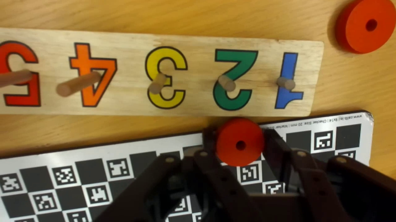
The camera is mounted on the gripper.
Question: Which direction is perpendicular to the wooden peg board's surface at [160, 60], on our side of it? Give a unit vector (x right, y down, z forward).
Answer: [0.08, 0.34, -0.94]

